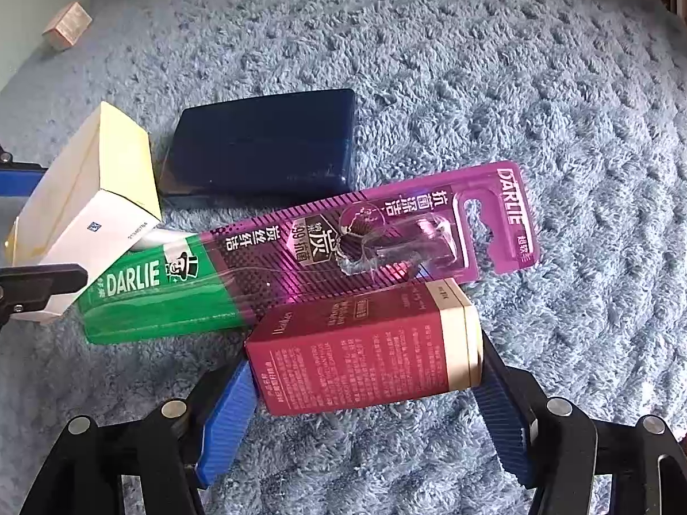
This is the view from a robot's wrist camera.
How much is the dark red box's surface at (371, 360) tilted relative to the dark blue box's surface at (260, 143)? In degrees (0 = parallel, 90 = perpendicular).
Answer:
20 deg
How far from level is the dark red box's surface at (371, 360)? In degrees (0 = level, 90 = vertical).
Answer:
22 deg
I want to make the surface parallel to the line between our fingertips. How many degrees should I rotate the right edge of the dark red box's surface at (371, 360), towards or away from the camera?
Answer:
turn it away from the camera by 3 deg
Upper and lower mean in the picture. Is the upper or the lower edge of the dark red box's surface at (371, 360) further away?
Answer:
the lower edge
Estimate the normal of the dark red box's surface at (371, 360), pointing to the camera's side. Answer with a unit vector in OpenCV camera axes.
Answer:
(-0.11, 0.15, -0.98)
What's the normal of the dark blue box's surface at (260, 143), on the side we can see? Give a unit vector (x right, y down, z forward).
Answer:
(-0.19, -0.19, -0.96)
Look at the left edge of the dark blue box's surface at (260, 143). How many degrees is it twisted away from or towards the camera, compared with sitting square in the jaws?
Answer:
away from the camera by 8 deg
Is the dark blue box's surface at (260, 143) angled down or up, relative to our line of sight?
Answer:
up
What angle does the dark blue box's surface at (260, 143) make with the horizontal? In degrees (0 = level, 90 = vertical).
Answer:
3 deg
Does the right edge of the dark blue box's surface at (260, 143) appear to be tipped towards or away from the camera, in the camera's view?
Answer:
towards the camera
